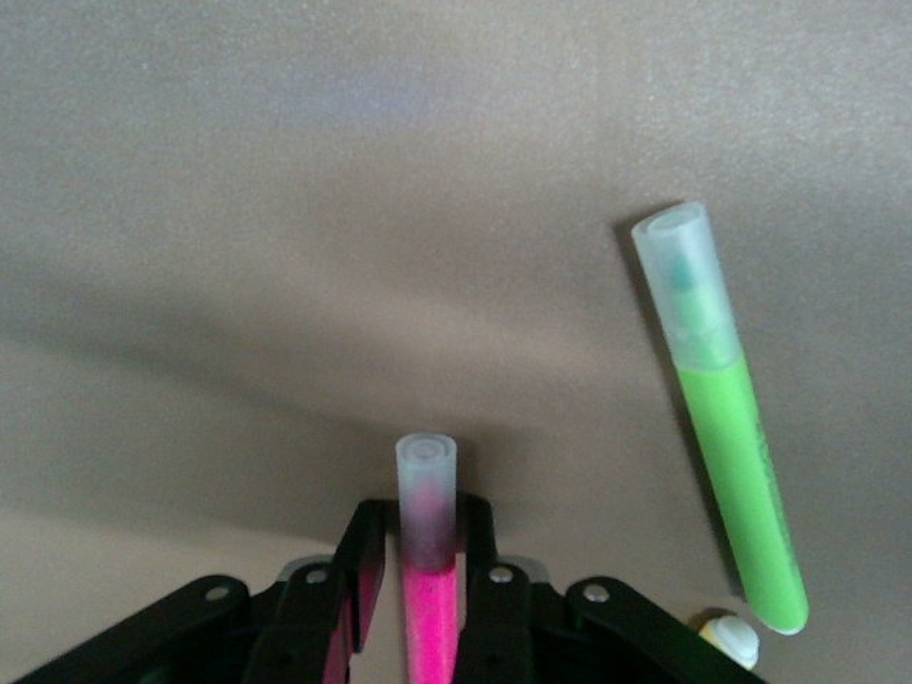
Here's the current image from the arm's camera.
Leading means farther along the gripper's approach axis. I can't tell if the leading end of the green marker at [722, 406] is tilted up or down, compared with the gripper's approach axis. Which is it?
down

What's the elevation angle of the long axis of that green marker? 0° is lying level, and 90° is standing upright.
2°

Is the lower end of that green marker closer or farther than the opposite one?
farther

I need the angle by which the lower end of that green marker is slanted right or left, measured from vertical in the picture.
16° right

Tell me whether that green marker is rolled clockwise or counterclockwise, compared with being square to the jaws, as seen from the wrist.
counterclockwise

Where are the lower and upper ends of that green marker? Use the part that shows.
[787, 635] and [665, 209]

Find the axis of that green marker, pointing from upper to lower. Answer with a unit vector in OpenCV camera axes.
(0.40, 0.85, 0.34)

